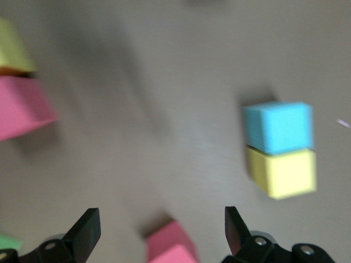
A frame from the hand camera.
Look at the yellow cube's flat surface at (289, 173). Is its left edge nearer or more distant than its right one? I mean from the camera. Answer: nearer
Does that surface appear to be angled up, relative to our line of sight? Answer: nope
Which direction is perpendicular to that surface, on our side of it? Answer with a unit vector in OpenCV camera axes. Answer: (0.10, 0.17, -0.98)
